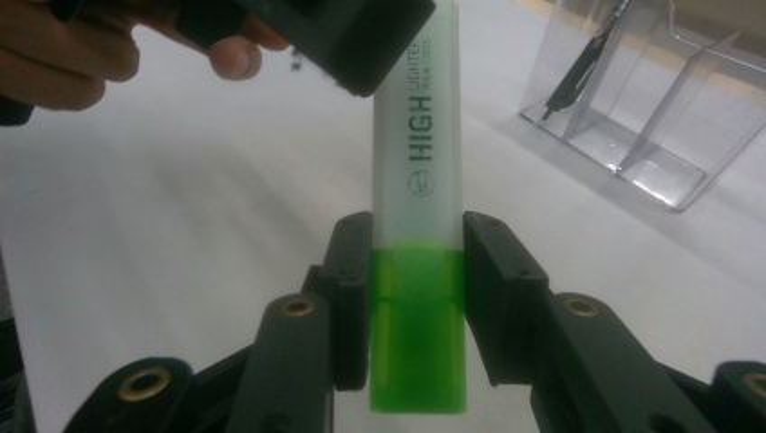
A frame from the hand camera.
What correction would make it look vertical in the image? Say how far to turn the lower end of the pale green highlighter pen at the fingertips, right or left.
turn it right by 1°

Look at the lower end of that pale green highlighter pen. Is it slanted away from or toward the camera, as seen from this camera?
toward

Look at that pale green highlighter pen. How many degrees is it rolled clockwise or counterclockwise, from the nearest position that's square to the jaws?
clockwise by 2°

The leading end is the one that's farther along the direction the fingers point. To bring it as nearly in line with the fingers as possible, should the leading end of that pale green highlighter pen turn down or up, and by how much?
turn it down by 60°

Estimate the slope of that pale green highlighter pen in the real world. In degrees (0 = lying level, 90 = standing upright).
29°

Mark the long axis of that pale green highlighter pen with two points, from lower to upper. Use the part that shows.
416,412 and 422,1

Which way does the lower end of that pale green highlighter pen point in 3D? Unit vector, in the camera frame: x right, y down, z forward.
(-0.03, 0.98, -0.21)

